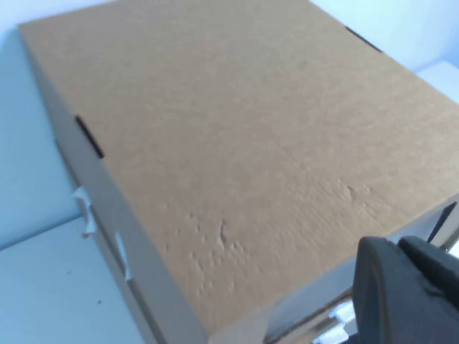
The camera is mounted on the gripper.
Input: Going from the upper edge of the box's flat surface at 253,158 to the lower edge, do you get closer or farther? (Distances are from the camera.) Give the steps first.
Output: Normal (right, down, forward): x=0.06, y=-0.65, z=-0.76
Result: closer
